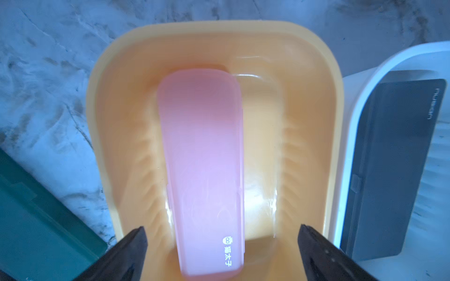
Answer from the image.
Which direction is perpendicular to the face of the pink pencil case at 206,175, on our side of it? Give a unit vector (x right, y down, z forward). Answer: (0.12, 0.20, -0.97)
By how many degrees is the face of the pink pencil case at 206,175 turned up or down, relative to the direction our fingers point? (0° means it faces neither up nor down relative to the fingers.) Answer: Up by 13°.
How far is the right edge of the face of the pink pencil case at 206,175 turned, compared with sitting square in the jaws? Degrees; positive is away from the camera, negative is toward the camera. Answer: 6
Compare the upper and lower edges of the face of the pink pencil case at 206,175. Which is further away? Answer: Lower.
